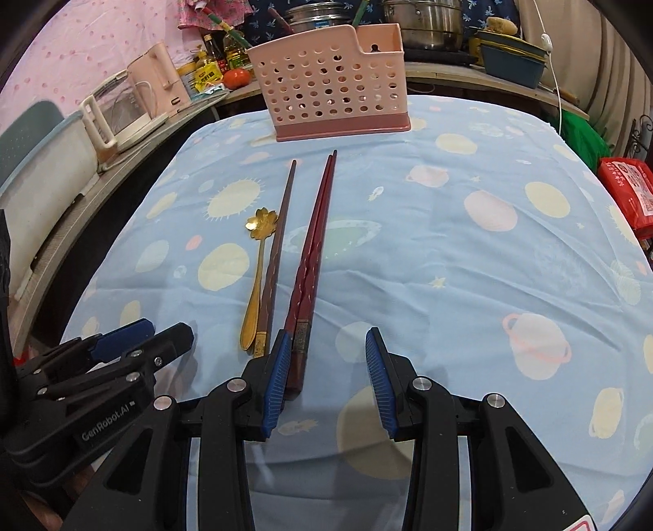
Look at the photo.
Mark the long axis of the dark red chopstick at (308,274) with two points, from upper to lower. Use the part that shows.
(331,150) and (289,400)

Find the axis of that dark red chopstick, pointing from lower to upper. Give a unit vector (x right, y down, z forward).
x=0.10, y=-0.79, z=0.60

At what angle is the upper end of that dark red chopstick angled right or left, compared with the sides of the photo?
Right by 10 deg.

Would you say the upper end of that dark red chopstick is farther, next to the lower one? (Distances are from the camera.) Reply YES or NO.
YES

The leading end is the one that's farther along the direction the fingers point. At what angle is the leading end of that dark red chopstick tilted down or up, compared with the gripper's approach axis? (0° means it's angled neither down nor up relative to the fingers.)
Up by 40 deg.

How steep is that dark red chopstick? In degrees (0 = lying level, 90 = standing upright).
0 deg.

